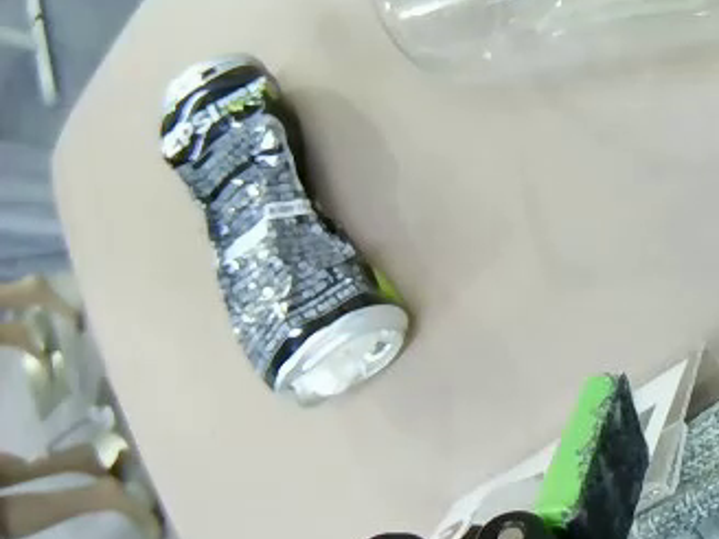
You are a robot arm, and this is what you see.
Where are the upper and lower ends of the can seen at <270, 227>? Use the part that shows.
<203, 60> and <348, 388>

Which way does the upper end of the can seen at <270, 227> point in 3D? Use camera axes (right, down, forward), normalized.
x=-0.43, y=-0.82, z=0.37

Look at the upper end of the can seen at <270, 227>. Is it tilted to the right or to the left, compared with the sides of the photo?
Left

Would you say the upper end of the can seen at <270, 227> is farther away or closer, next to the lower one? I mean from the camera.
Farther away

